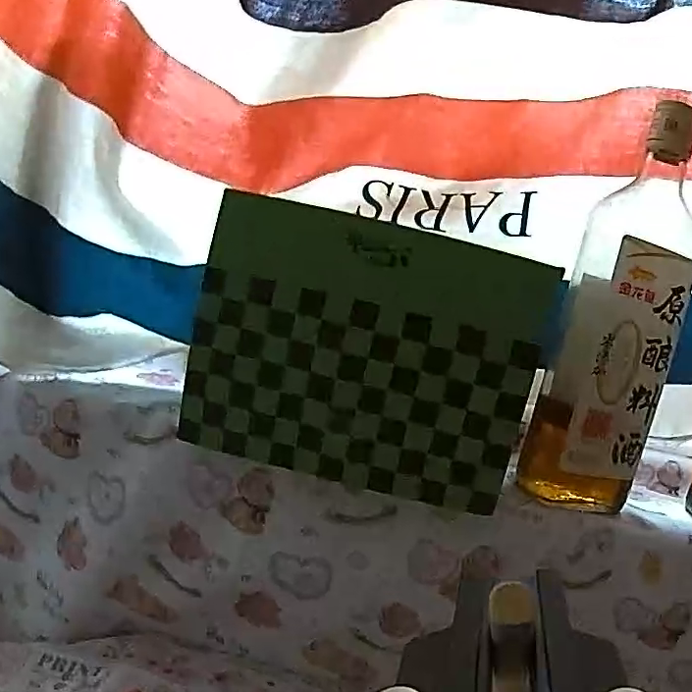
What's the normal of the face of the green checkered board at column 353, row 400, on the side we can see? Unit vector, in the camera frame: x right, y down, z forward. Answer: [-0.15, 0.14, -0.98]
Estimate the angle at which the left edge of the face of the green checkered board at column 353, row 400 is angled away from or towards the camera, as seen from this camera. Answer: away from the camera by 8 deg
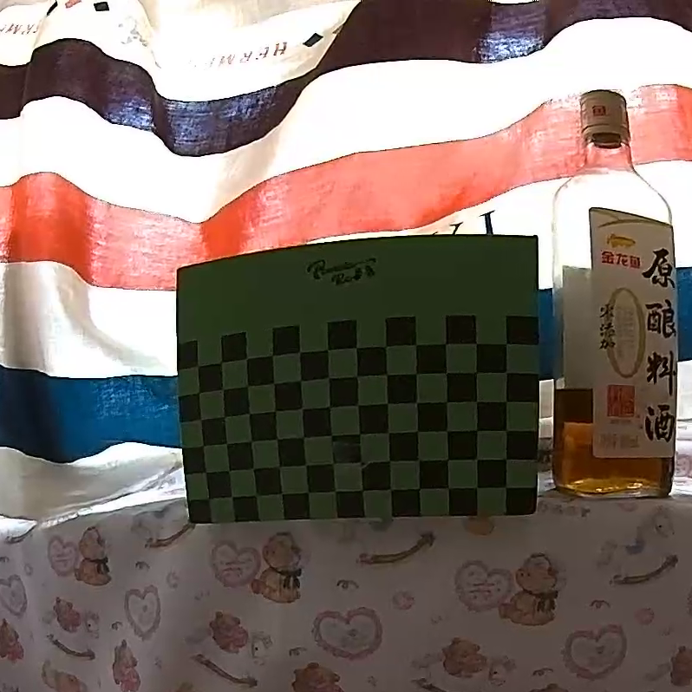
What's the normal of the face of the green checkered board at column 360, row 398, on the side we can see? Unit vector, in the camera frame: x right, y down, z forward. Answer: [-0.19, -0.07, -0.98]
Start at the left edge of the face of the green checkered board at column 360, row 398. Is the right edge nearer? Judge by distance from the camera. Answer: yes
